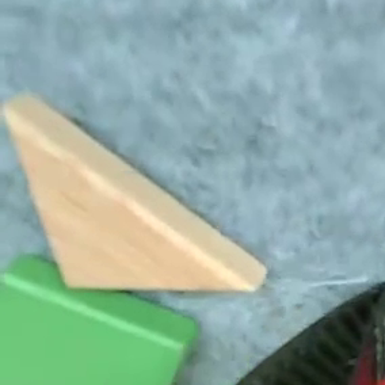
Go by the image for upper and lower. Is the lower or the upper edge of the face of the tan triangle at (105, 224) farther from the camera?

the lower edge

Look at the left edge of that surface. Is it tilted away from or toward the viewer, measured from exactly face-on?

away from the viewer

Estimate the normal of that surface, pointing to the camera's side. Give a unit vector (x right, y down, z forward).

(-0.39, 0.46, -0.80)

